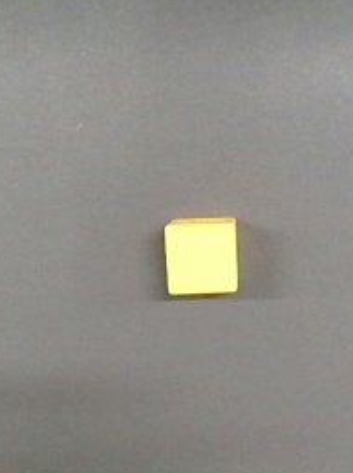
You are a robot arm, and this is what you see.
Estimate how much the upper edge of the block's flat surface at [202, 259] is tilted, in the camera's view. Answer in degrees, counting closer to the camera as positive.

5

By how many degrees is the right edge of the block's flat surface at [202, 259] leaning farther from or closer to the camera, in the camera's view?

1° closer

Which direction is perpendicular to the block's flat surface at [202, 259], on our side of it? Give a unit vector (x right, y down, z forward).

(-0.05, 0.06, -1.00)

